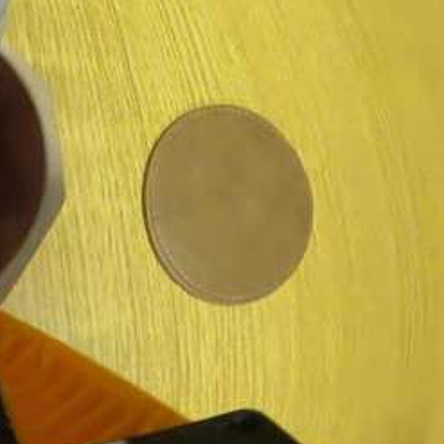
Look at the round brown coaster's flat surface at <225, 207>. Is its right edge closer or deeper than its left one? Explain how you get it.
Normal (right, down, forward): x=0.59, y=-0.15, z=-0.79
Result: Deeper.
